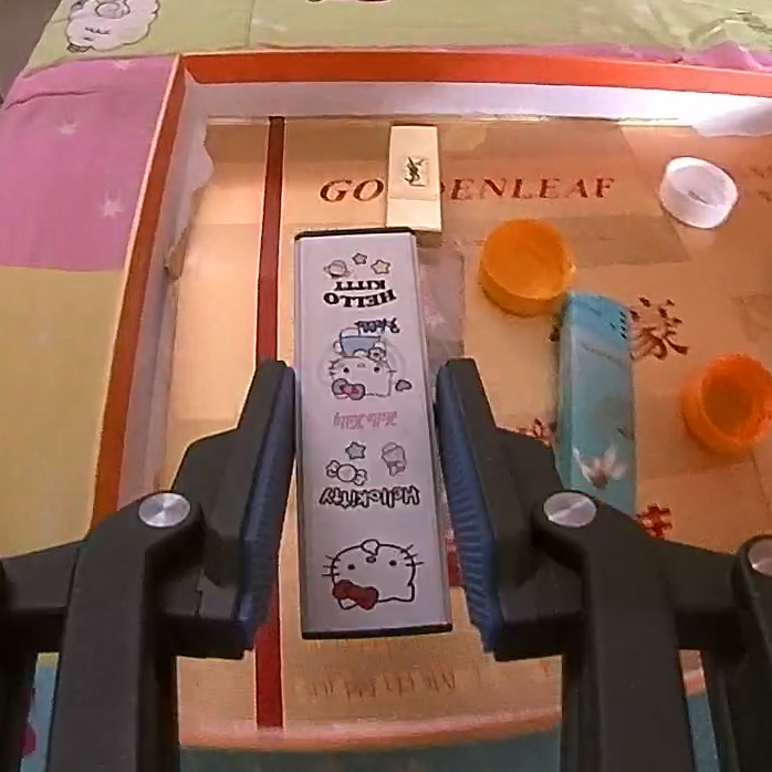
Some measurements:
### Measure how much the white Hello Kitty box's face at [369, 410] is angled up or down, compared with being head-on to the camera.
19 deg up

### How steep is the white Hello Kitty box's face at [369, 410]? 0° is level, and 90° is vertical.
7 deg

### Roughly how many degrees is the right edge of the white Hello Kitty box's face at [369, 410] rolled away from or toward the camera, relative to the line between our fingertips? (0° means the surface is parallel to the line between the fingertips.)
0 deg

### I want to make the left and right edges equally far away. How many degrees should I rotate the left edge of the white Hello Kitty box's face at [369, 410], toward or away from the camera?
turn it 1 deg away from the camera

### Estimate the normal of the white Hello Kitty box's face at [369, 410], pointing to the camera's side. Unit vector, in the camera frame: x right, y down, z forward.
[0.04, -0.37, -0.93]

